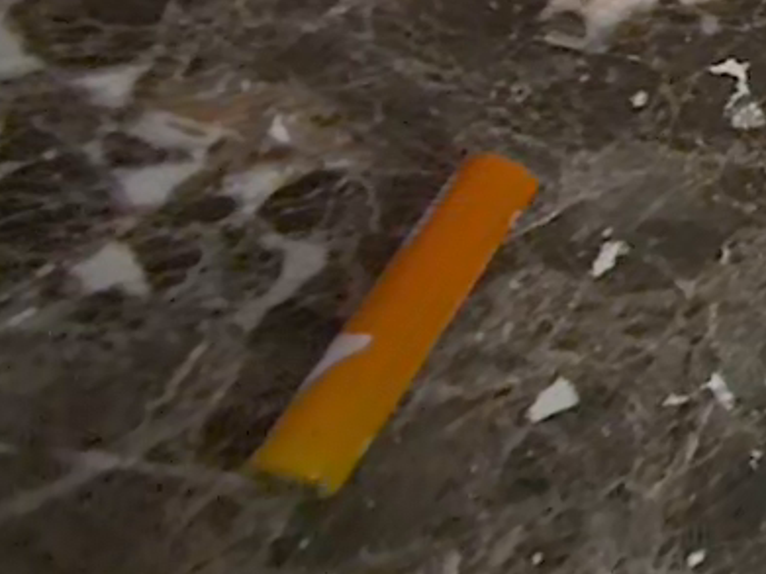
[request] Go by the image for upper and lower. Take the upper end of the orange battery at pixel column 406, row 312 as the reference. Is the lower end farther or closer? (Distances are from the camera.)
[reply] closer
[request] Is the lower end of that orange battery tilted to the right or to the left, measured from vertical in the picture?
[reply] to the left
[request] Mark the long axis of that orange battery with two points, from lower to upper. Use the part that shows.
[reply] column 290, row 482 and column 508, row 160
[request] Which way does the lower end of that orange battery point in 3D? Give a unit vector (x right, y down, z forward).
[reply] x=-0.45, y=0.84, z=-0.30
